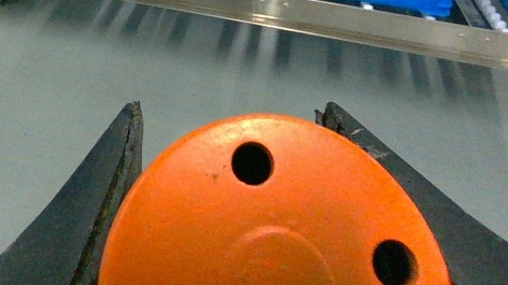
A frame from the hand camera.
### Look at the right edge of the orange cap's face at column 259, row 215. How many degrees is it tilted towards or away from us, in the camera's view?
Away by 7 degrees

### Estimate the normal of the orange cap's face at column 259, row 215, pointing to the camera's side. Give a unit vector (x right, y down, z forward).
x=0.11, y=-0.26, z=-0.96

